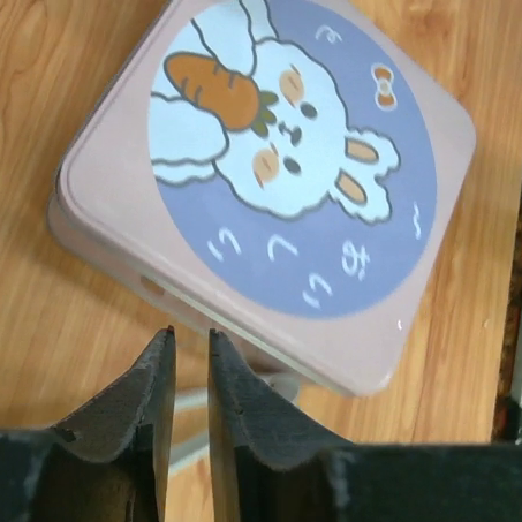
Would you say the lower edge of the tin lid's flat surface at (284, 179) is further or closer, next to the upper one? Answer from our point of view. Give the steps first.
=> Normal (right, down, forward): x=0.48, y=-0.17, z=-0.86
Result: Closer
